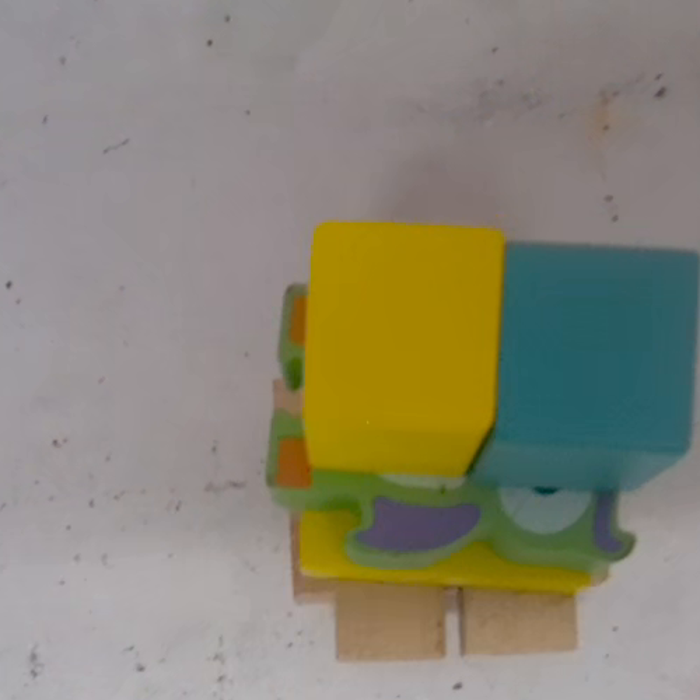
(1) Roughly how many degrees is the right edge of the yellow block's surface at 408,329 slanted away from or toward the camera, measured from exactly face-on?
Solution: Away by 4 degrees.
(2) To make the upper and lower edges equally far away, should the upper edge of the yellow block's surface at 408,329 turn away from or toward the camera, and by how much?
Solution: Turn it toward the camera by 20 degrees.
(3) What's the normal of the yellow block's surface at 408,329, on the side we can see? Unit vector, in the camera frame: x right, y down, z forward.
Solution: (0.01, -0.32, -0.95)
